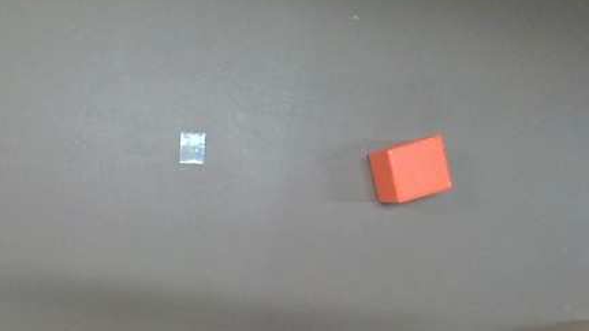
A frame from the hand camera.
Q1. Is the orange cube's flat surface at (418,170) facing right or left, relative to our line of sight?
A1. Right

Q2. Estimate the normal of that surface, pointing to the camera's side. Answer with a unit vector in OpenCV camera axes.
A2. [0.25, -0.05, -0.97]

